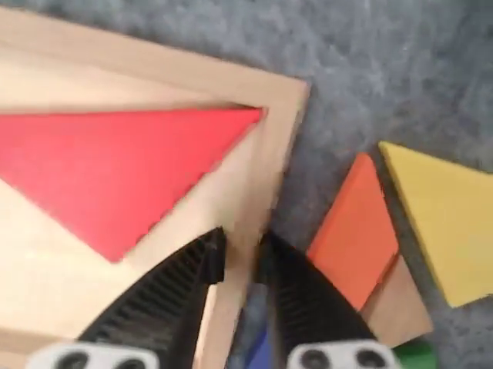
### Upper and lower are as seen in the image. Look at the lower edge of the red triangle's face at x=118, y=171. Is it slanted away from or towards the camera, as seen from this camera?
Away from the camera.

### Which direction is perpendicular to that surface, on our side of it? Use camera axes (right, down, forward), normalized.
[0.03, 0.31, -0.95]

